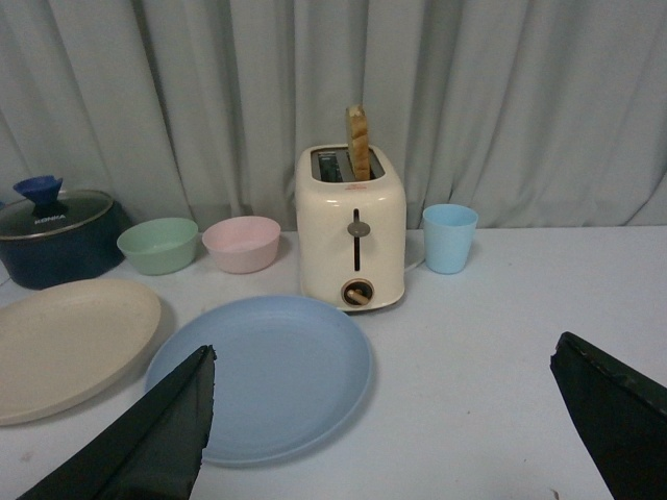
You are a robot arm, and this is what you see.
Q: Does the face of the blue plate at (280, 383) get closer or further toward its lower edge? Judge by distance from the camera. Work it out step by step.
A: Normal (right, down, forward): (-0.04, -0.86, -0.50)
Result: Closer
